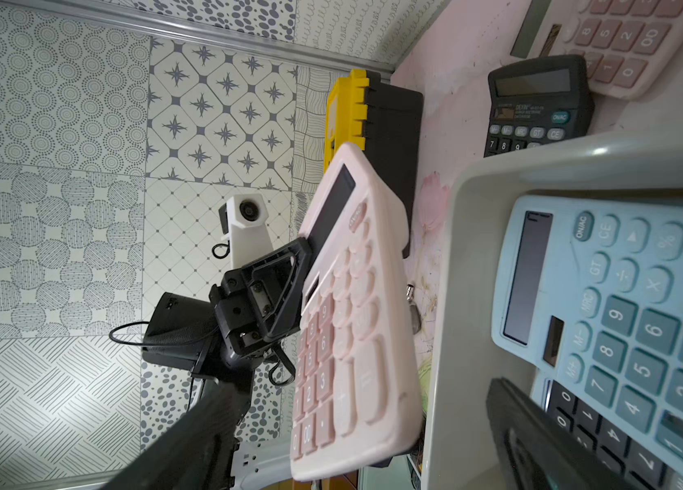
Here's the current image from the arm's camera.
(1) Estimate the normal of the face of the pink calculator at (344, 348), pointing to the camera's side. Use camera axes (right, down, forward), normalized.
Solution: x=-0.91, y=-0.25, z=-0.33
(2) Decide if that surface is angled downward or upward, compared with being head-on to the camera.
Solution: up
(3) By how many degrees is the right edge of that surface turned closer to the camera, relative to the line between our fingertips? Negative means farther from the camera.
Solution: 62
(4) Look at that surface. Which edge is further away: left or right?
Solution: left
